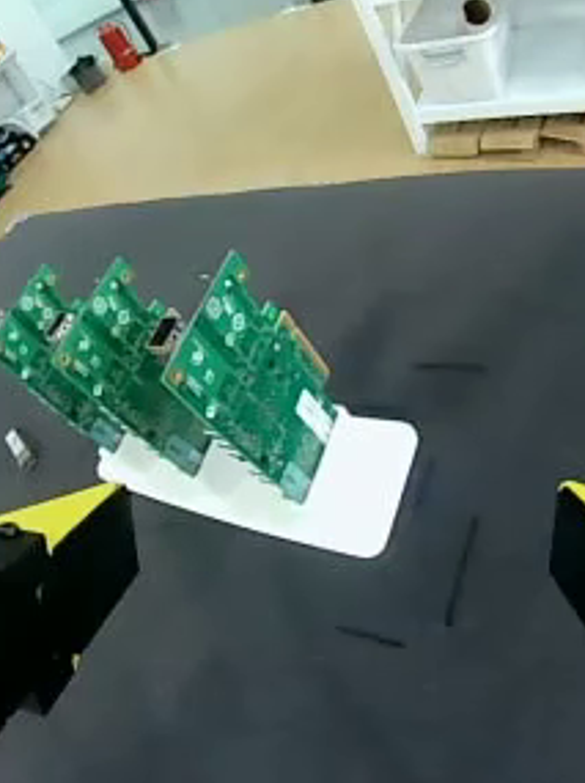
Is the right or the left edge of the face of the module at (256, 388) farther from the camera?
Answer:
right
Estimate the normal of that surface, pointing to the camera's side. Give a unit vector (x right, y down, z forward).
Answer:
x=0.81, y=0.09, z=-0.58
